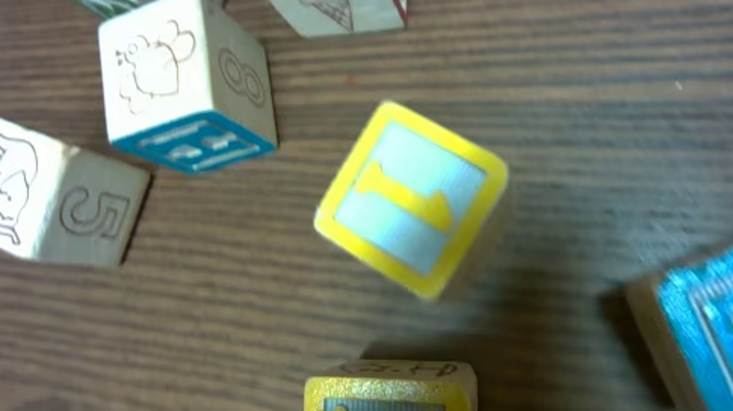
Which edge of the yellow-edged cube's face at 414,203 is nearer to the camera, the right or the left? right
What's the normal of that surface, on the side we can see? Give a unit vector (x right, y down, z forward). (-0.33, -0.16, -0.93)
